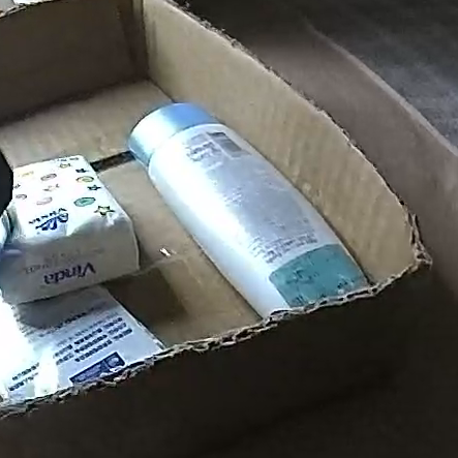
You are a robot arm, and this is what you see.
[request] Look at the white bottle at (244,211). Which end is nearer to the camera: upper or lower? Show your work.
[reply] Ends: lower (336,315); upper (146,115)
Axis, upper to lower (right, down, forward): x=0.49, y=0.56, z=-0.66
Result: The lower end
